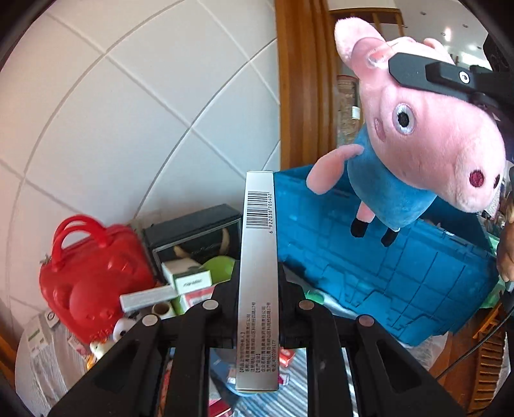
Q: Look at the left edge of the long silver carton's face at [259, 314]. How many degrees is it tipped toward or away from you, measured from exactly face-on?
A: toward by 1 degree
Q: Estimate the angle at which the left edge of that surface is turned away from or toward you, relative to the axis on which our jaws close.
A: away by 1 degree
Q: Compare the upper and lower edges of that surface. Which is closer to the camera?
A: lower
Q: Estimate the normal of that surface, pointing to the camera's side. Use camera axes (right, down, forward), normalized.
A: (0.00, -0.65, -0.76)
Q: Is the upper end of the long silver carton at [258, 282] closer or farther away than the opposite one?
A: farther away
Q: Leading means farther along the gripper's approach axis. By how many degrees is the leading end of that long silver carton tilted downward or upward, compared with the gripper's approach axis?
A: up by 37 degrees
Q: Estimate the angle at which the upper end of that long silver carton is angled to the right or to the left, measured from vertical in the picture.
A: 0 degrees
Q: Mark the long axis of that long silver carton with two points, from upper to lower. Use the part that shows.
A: [258, 171] and [258, 392]
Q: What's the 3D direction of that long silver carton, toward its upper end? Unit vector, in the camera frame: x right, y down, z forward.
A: (0.00, -0.77, 0.64)
